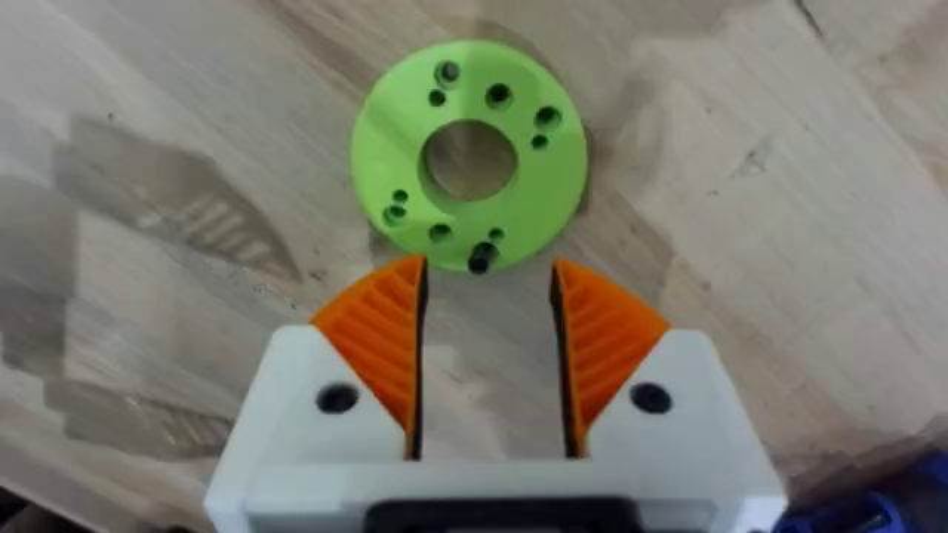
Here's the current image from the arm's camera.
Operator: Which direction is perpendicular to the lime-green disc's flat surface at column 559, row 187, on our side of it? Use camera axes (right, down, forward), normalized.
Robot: (-0.02, 0.47, -0.88)
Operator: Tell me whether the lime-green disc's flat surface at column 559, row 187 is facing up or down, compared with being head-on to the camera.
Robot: down
